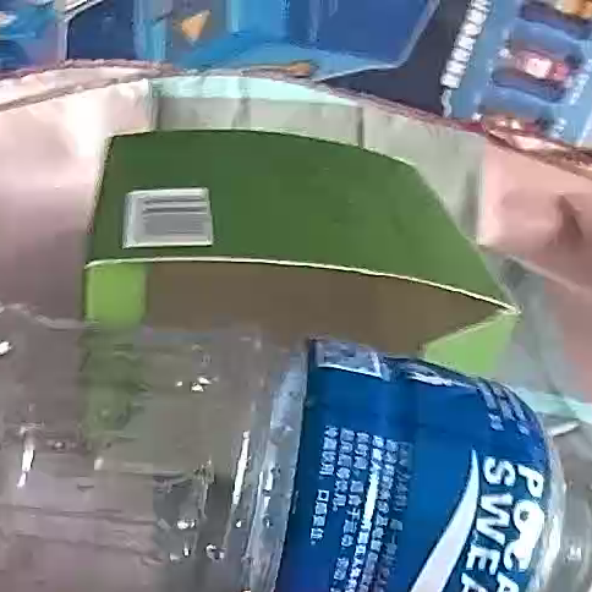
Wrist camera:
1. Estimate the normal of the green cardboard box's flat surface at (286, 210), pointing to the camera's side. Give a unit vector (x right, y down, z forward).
(0.19, -0.84, -0.51)
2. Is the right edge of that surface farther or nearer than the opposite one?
farther
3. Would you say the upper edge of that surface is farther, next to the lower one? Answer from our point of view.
yes
